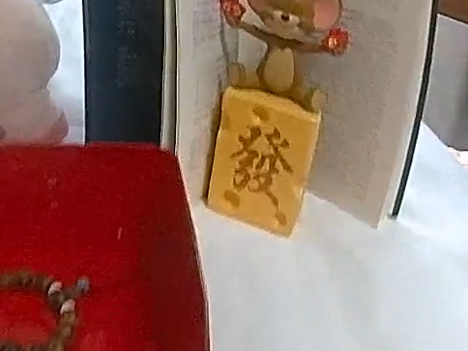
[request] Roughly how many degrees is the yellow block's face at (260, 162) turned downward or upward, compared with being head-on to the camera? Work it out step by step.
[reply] Normal (right, down, forward): x=-0.23, y=0.31, z=-0.92
Result: down by 17 deg
